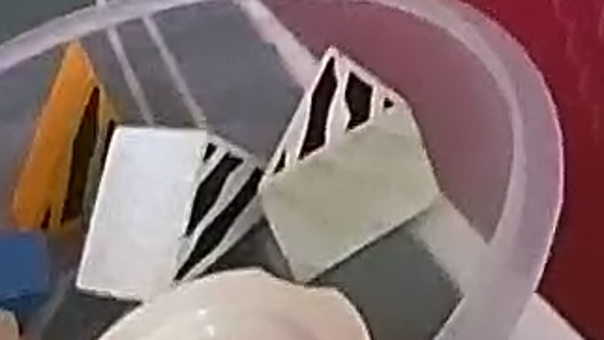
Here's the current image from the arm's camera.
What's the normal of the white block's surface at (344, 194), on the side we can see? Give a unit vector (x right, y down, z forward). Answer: [0.42, 0.39, -0.82]
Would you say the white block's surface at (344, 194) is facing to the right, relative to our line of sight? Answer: Yes
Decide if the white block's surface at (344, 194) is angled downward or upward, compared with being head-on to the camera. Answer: Down
